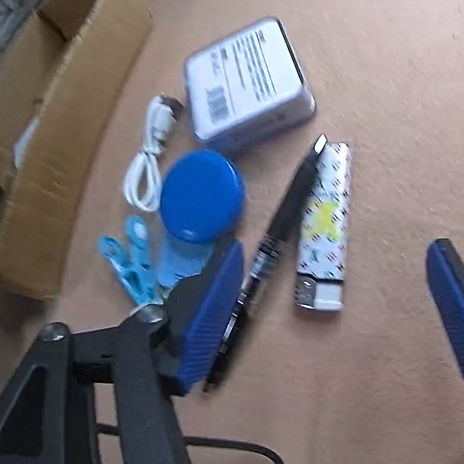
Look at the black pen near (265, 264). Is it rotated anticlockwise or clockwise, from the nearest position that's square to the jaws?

Clockwise.

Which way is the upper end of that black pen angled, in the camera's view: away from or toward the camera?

Toward.

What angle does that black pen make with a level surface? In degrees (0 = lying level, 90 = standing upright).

5°.

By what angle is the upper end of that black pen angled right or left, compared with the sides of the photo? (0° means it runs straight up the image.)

Right by 24°.

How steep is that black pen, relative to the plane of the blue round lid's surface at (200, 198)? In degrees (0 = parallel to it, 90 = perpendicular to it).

1°.

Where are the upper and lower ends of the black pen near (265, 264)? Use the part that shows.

(324, 135) and (208, 391)

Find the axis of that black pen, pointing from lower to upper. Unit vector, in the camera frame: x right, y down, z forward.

[0.42, -0.90, -0.10]

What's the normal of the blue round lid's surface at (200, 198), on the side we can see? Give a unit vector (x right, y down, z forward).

[-0.41, -0.11, -0.90]

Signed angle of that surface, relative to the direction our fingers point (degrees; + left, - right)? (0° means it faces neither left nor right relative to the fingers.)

11

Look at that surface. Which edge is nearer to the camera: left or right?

Right.

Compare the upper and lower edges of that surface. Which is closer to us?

Lower.

